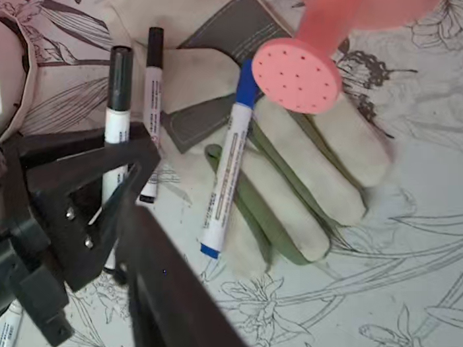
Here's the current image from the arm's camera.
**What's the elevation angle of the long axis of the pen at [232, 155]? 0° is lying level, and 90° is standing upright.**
3 deg

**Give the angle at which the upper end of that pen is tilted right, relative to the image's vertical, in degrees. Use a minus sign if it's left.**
13

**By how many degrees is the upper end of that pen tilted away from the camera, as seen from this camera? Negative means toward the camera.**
7

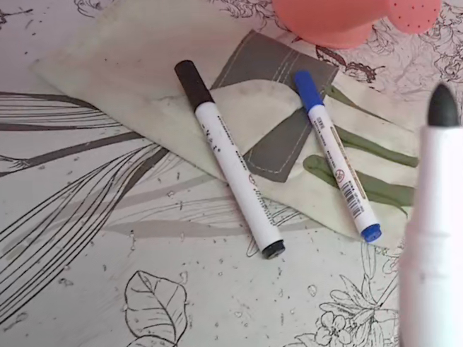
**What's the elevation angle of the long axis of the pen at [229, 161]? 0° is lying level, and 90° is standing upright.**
6 deg

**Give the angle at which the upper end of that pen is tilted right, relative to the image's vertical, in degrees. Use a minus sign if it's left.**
-25

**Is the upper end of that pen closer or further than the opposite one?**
Further

